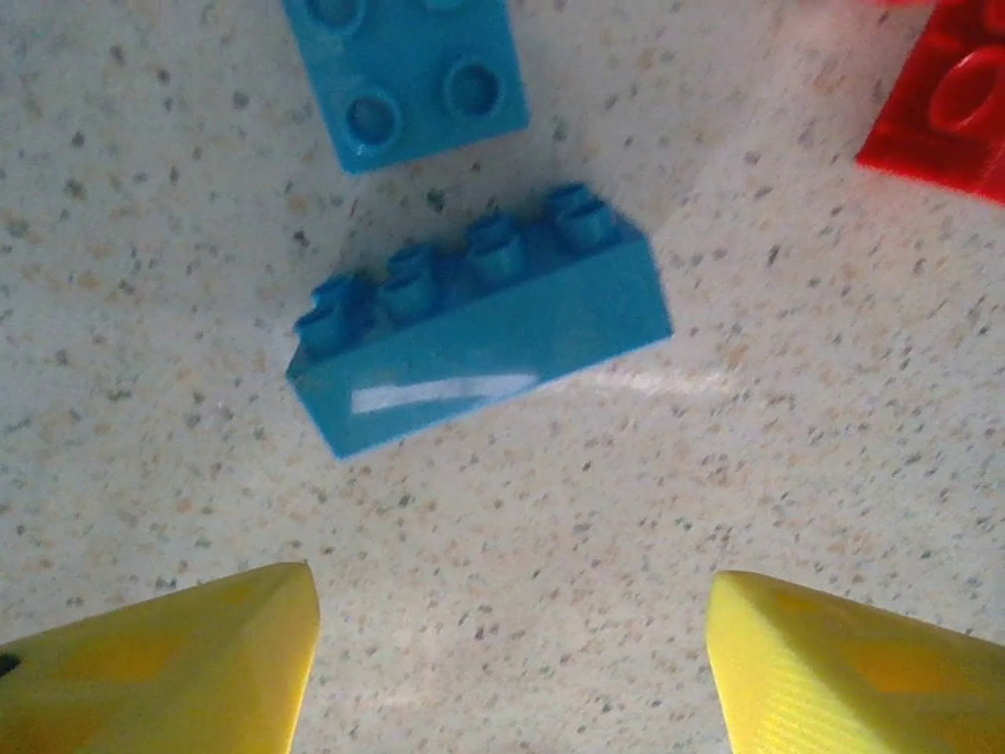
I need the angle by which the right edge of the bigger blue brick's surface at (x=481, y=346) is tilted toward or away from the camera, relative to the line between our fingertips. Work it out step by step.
Normal (right, down, forward): (0.09, 0.43, -0.90)
Line between the fingertips: (1.00, 0.00, -0.02)
Result: 6 degrees away from the camera

